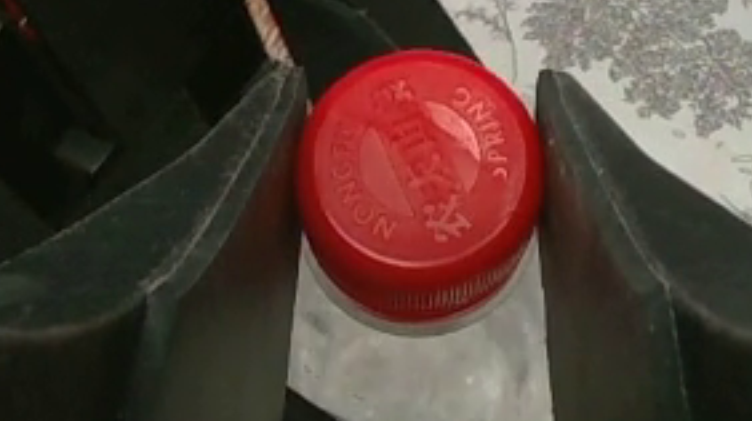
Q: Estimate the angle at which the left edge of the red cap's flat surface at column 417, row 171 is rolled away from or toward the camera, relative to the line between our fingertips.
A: 0 degrees
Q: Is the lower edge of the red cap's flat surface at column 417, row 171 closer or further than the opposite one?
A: closer
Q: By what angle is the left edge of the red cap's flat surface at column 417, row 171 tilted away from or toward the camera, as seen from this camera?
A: away by 1 degree
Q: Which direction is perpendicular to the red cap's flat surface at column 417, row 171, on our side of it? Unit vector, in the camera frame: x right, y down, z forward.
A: x=-0.05, y=-0.30, z=-0.95
